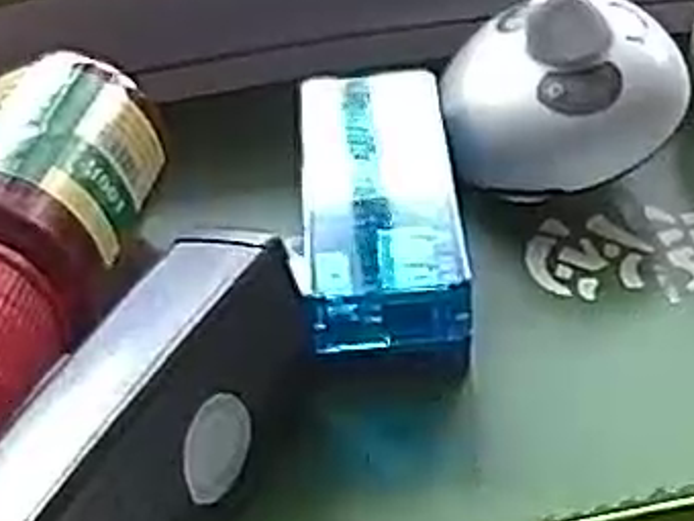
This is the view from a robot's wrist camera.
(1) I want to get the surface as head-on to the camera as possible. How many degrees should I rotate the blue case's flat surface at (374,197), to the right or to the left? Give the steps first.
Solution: Normal (right, down, forward): (-0.07, -0.73, -0.68)
Result: Turn it right by 5 degrees
